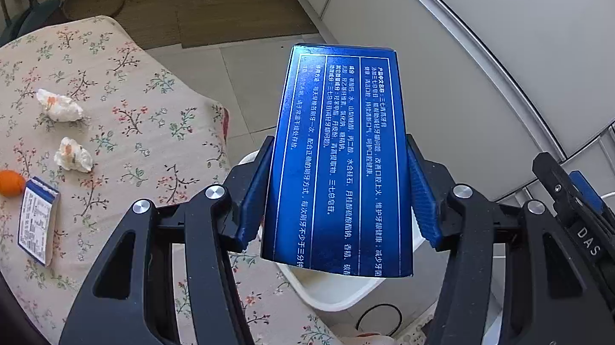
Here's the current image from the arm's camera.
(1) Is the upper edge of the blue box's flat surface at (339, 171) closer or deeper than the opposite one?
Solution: Deeper.
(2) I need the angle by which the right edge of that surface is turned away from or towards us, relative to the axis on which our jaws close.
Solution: 0°.
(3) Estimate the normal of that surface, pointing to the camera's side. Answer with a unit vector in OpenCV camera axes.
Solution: [-0.10, -0.30, -0.95]
